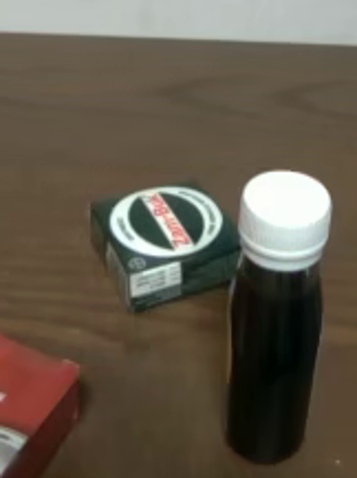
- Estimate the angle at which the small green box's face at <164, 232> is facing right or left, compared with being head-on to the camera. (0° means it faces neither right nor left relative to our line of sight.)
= 2° right
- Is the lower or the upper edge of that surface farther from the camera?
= the upper edge
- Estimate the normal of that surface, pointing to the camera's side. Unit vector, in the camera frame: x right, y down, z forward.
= x=0.04, y=-0.72, z=-0.70
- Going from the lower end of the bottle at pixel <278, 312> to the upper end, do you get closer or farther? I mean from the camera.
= closer
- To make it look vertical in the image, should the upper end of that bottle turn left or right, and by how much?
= turn it 4° left
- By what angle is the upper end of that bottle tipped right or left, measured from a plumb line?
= 2° left
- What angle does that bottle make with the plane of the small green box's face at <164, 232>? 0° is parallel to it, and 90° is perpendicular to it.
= 77°
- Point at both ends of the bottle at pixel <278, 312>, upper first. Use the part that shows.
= <289, 172> and <266, 463>
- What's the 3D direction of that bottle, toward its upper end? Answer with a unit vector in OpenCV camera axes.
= x=0.00, y=-0.85, z=-0.52
